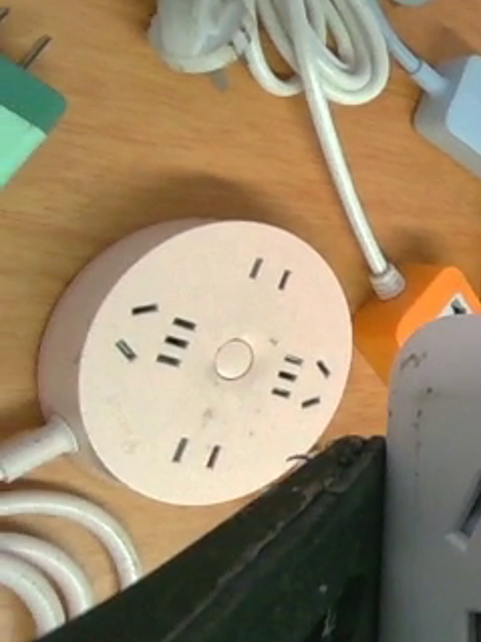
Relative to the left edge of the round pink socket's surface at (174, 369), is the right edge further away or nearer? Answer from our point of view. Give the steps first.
Normal (right, down, forward): x=0.51, y=0.08, z=-0.85
Result: Further away
